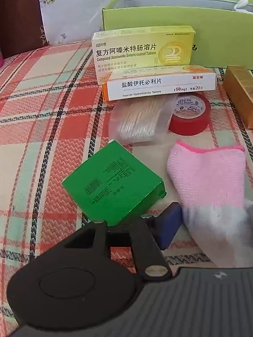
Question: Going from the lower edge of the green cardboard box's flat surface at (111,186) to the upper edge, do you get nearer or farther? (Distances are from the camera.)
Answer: farther

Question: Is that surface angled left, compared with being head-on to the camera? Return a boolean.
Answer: true

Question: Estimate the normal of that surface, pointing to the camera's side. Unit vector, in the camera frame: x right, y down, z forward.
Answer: x=-0.16, y=-0.56, z=-0.81

